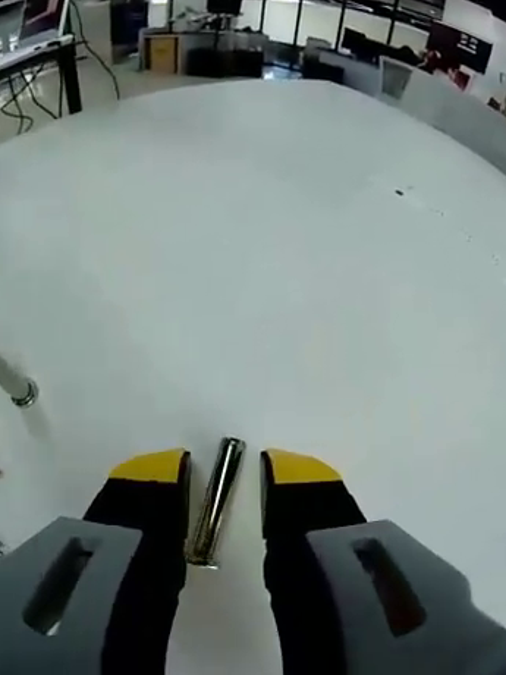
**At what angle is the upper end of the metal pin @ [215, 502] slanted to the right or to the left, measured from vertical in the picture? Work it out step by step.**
Ends: upper [234, 438]; lower [196, 565]
Result: To the right by 17°

